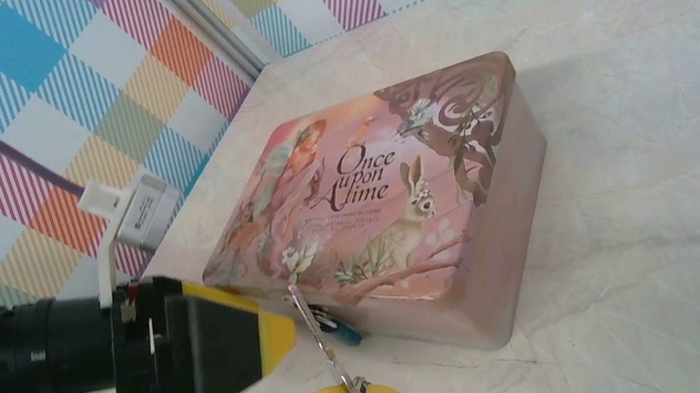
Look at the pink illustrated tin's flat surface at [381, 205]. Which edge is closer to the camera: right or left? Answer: The right edge
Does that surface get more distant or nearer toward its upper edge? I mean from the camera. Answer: More distant
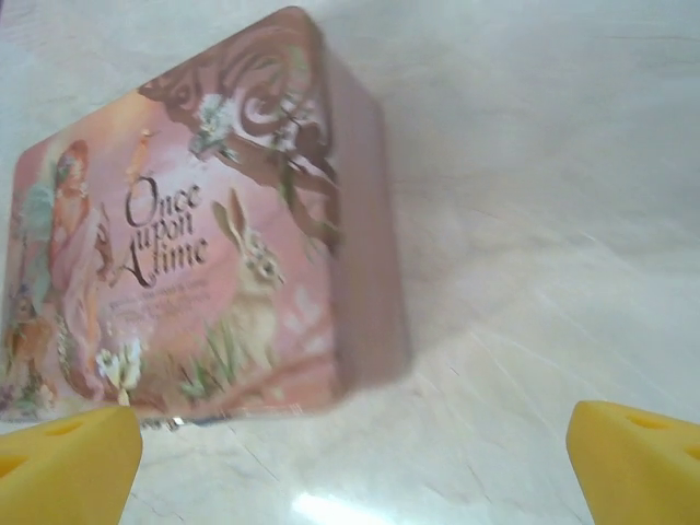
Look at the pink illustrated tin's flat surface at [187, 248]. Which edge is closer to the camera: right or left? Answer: The right edge
